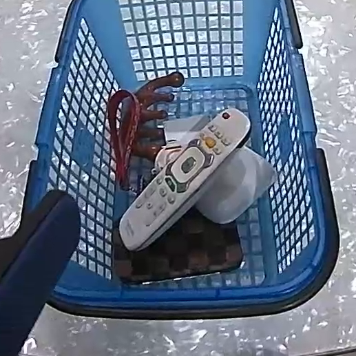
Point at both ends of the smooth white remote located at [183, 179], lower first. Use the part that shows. [122, 243] and [244, 113]
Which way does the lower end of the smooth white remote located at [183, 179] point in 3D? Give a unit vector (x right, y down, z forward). x=-0.68, y=0.73, z=0.12
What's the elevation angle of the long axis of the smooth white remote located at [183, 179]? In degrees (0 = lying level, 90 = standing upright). 19 degrees
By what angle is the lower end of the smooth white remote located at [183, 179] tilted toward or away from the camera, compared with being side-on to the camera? 7 degrees away from the camera
